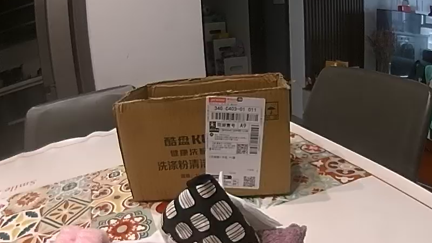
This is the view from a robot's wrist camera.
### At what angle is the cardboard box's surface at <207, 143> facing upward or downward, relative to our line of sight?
21° downward

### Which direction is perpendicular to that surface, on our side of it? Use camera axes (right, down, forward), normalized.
[-0.11, 0.29, -0.95]

